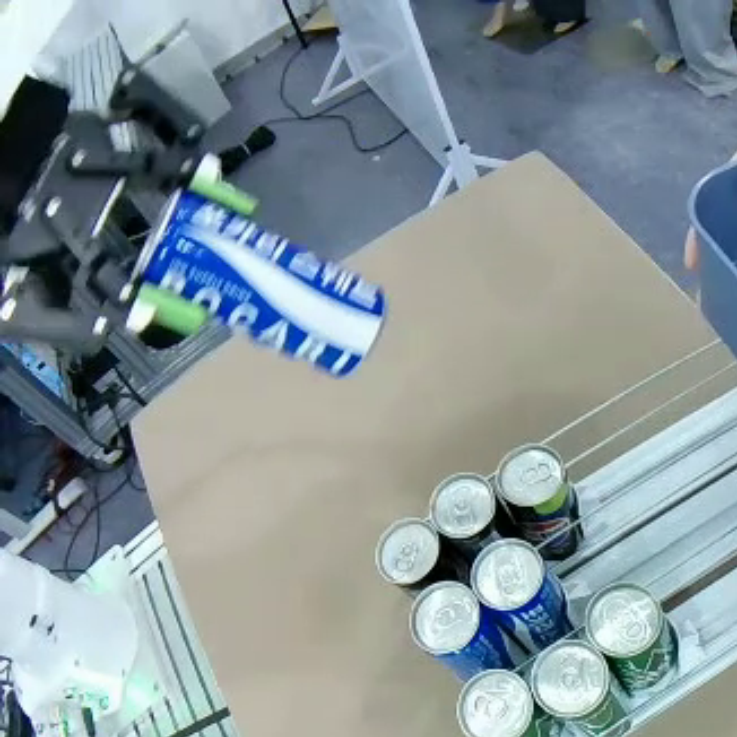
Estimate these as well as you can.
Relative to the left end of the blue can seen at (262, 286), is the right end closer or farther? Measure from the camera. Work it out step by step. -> Ends: right (372, 342); left (154, 230)
Axis, left to right (right, down, forward): [0.81, 0.41, 0.41]
Result: Farther
